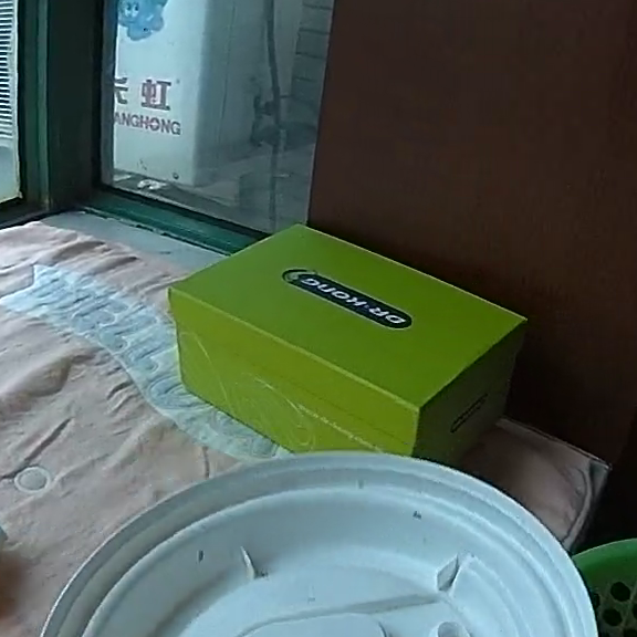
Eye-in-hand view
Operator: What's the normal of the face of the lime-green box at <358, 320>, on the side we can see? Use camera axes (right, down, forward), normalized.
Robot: (0.02, -0.85, -0.53)
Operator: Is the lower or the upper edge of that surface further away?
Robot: Upper
